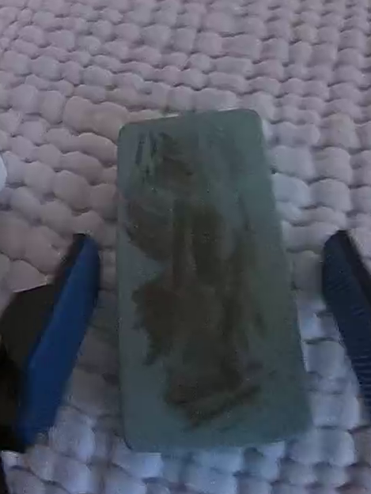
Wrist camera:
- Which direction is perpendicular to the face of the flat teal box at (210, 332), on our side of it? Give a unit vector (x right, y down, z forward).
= x=-0.04, y=-0.34, z=-0.94
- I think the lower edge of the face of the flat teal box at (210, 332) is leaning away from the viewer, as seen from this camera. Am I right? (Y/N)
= N
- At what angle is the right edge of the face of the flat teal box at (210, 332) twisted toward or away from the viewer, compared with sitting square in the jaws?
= Away from the viewer by 1°
